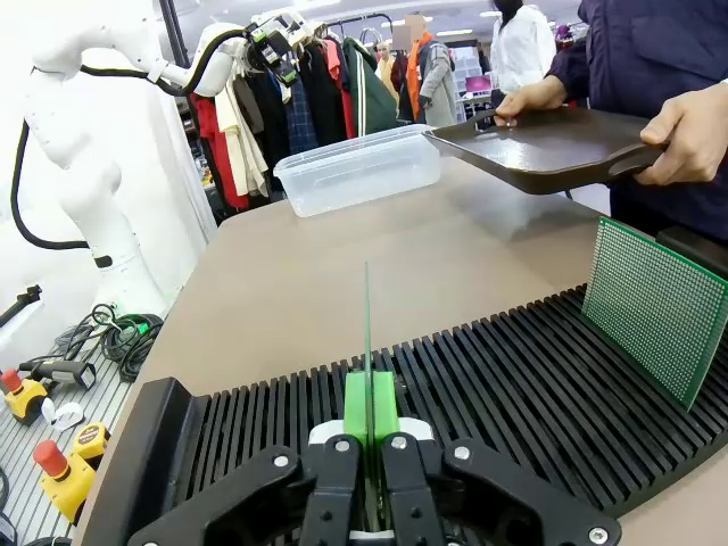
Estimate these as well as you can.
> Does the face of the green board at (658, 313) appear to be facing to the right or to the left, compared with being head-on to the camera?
To the left.
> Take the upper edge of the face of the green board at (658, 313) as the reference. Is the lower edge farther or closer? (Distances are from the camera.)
Farther.
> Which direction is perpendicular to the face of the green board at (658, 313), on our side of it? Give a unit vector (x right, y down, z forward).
[-0.99, 0.09, -0.13]
